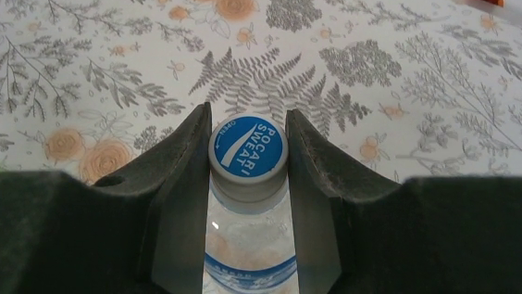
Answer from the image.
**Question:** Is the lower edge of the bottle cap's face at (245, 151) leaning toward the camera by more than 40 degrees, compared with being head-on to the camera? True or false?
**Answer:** False

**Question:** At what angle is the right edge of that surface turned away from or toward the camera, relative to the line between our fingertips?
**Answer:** 1 degree away from the camera

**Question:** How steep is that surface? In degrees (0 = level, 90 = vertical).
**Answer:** 7 degrees

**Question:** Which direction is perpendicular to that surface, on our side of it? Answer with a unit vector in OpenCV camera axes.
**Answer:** x=0.03, y=-0.46, z=-0.89

